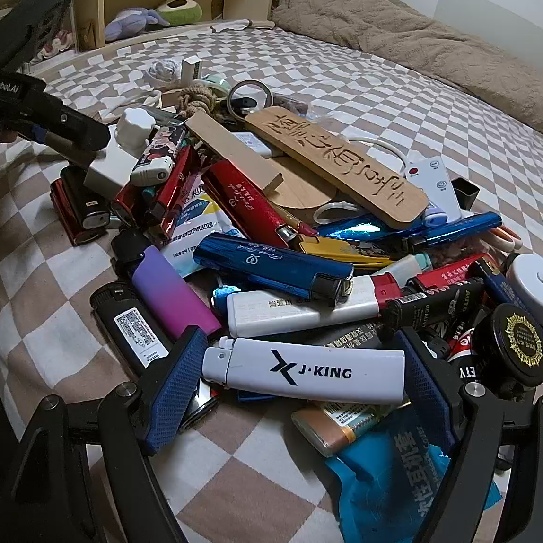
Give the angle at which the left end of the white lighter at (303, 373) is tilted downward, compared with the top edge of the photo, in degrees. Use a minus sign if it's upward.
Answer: -6
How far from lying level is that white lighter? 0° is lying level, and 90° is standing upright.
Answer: 16 degrees
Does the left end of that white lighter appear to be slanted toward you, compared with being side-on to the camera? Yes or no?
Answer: no
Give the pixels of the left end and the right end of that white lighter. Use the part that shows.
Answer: (203, 358) and (404, 378)
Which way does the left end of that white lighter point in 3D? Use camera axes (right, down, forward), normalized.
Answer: [-0.96, -0.05, 0.28]
